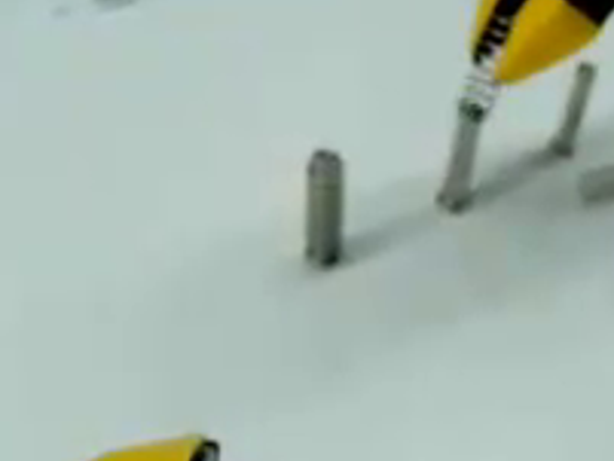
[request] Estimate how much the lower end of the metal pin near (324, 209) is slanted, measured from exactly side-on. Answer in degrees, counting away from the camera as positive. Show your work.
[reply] Ends: lower (322, 267); upper (327, 151)
Axis, upper to lower (right, down, forward): (-0.01, 0.72, 0.69)
Result: 42
